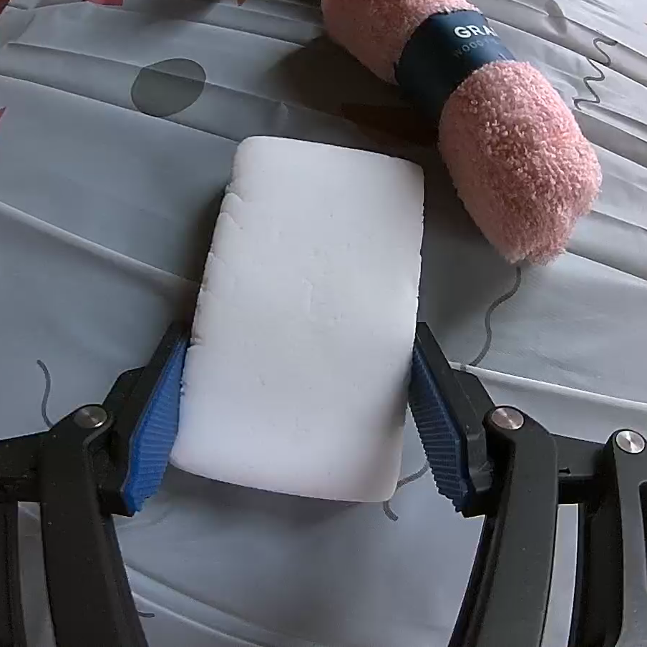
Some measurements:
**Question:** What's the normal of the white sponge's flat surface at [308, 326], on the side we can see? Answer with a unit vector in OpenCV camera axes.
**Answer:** x=0.06, y=-0.19, z=-0.98

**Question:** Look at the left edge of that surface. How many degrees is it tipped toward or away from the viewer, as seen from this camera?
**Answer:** Toward the viewer by 2 degrees.

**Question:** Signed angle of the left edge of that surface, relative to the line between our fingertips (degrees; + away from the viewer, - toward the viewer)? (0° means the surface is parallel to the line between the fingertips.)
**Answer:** 0

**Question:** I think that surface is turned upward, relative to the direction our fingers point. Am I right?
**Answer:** Yes.

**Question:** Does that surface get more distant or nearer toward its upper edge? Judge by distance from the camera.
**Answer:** More distant.

